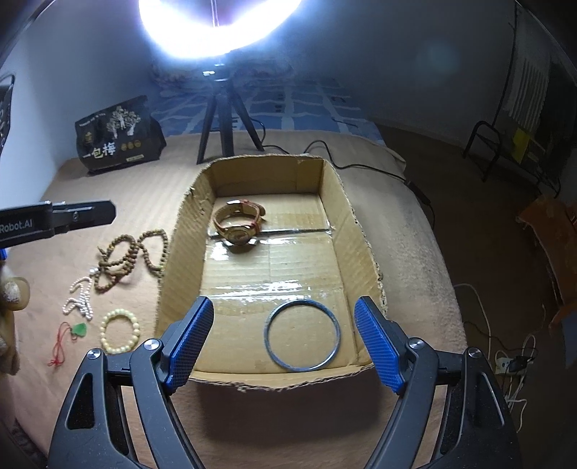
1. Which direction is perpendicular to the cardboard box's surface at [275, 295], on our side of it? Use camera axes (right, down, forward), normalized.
(0.02, -0.66, -0.75)
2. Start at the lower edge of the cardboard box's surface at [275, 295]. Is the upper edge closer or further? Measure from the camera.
Further
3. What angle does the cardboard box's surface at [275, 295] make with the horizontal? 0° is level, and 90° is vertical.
1 degree
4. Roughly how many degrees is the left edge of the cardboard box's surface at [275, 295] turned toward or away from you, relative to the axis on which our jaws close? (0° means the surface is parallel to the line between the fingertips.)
0 degrees
